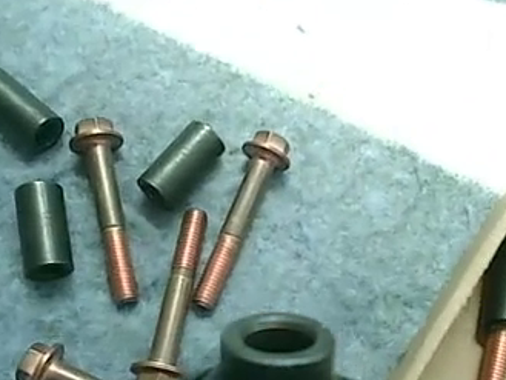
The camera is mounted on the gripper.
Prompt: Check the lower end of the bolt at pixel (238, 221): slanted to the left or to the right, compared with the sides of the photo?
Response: left

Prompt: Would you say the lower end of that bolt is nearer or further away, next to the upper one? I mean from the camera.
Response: nearer

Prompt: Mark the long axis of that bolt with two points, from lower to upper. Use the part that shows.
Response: (200, 309) and (275, 133)

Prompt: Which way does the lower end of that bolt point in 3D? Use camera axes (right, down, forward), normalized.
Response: [-0.37, 0.87, -0.31]

